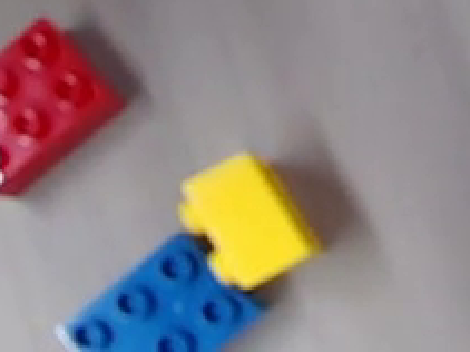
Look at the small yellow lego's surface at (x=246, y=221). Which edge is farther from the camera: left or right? Left.
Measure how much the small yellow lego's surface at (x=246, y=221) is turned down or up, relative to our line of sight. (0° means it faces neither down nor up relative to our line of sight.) 2 degrees up.
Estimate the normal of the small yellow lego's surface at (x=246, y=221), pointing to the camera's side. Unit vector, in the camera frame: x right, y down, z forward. (-0.22, -0.08, -0.97)
